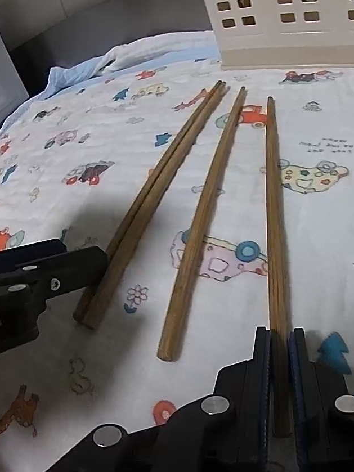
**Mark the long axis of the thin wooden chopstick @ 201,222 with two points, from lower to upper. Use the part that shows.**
166,361 and 244,87

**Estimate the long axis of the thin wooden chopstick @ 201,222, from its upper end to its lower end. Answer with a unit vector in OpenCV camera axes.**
(-0.24, 0.75, -0.61)

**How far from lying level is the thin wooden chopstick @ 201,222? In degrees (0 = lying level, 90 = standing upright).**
0°.

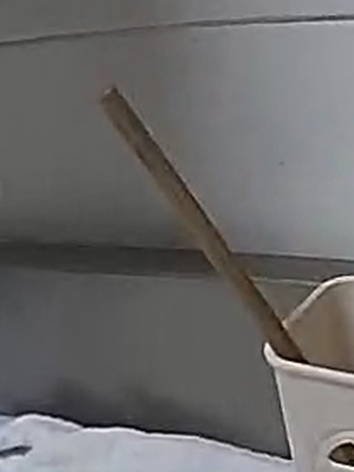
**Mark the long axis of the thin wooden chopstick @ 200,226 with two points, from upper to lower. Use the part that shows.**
104,90 and 298,363

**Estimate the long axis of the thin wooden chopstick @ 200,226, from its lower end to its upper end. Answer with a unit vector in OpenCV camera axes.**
(-0.55, -0.76, -0.35)

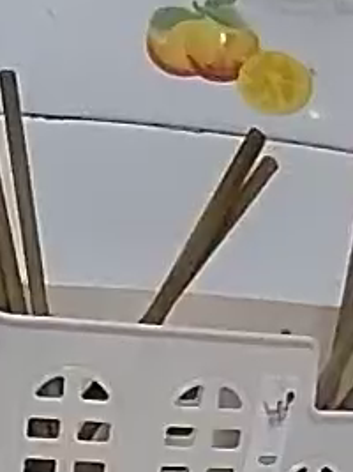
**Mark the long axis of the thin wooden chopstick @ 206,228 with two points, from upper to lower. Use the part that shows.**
262,131 and 149,326

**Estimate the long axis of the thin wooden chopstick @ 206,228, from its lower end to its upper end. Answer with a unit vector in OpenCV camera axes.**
(0.47, -0.82, -0.33)

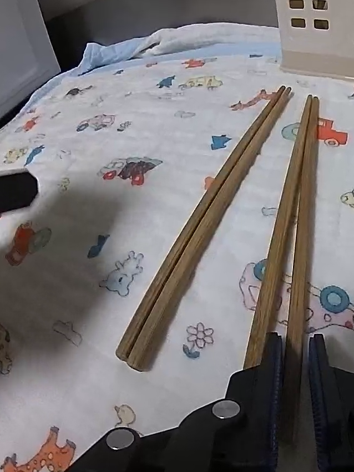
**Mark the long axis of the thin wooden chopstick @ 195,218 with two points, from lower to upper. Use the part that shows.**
119,358 and 284,86

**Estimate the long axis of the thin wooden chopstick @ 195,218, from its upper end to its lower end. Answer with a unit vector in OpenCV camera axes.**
(-0.46, 0.74, -0.49)

